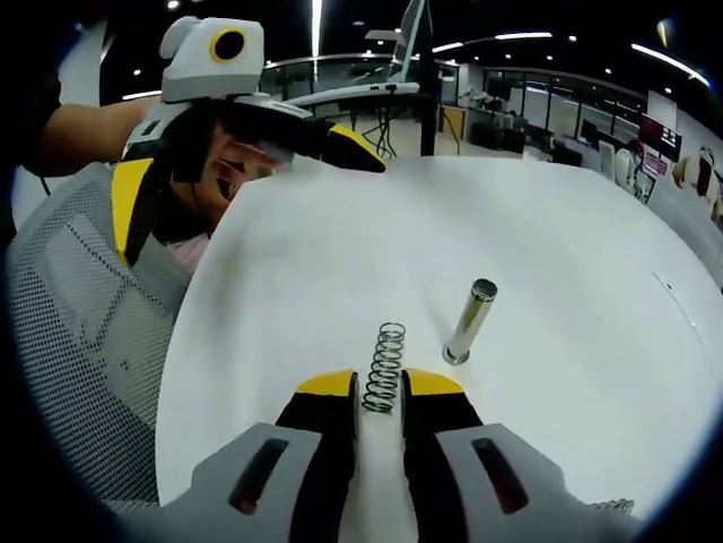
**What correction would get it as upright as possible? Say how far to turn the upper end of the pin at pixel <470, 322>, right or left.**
turn it 1° left

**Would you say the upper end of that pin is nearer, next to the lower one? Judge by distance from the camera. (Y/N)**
Y

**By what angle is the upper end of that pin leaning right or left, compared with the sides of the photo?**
24° right

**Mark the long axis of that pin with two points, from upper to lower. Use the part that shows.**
<488, 279> and <450, 364>

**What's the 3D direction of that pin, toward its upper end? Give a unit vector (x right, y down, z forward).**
(-0.08, -0.73, -0.68)

